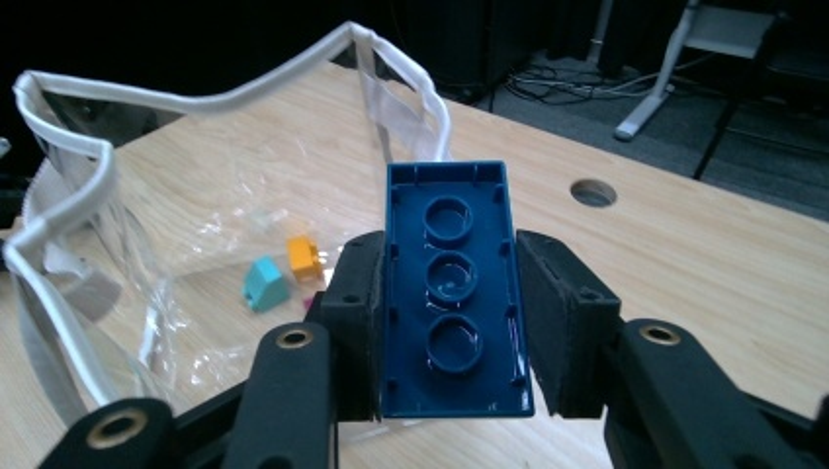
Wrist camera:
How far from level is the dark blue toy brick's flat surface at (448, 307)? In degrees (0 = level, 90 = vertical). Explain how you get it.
Normal (right, down, forward): [-0.05, -0.49, -0.87]
Up: [-0.04, -0.70, -0.71]
Result: 16 deg

